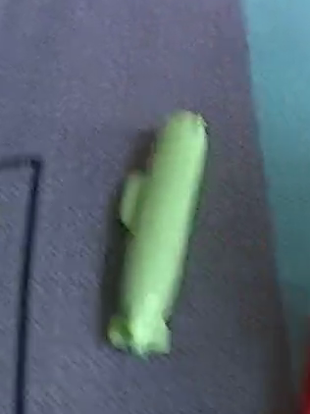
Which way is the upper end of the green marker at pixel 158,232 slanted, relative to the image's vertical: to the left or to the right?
right
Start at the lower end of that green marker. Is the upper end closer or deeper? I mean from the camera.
deeper
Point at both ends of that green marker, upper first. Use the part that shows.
187,111 and 135,355
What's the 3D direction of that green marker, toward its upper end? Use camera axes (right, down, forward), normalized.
x=0.18, y=-0.82, z=0.54
